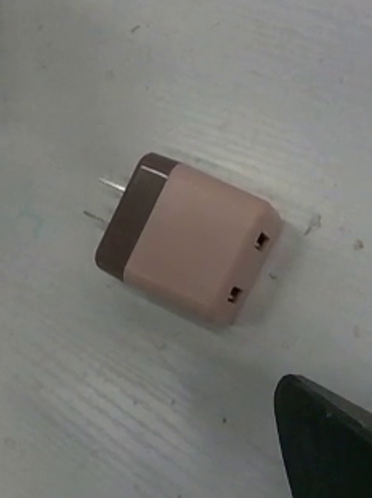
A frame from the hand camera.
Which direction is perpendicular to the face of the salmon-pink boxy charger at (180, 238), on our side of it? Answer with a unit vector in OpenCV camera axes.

(-0.29, -0.18, -0.94)

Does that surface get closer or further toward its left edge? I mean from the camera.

Further

